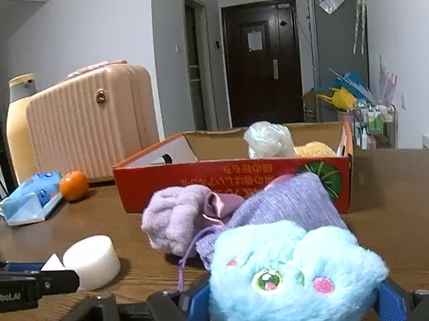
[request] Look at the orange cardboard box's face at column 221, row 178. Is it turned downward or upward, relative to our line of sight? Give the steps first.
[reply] Normal (right, down, forward): x=-0.36, y=0.36, z=-0.86
Result: Down.
